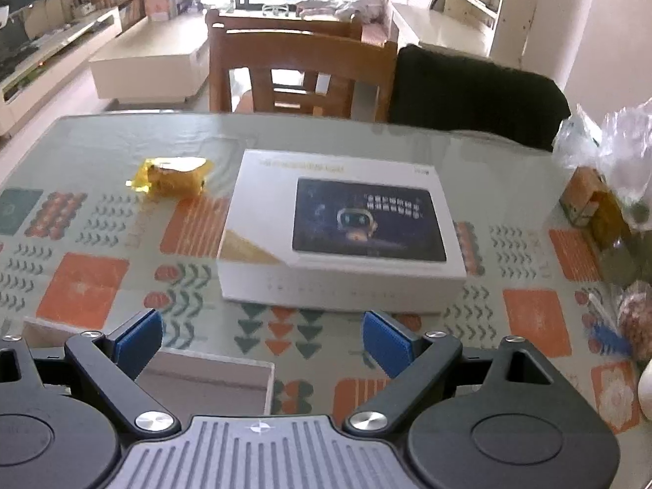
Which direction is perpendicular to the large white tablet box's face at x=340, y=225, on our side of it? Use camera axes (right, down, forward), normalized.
x=0.11, y=-0.63, z=-0.77

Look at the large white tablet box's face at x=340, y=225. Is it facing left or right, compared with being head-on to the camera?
right

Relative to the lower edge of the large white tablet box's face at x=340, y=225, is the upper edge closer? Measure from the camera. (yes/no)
no

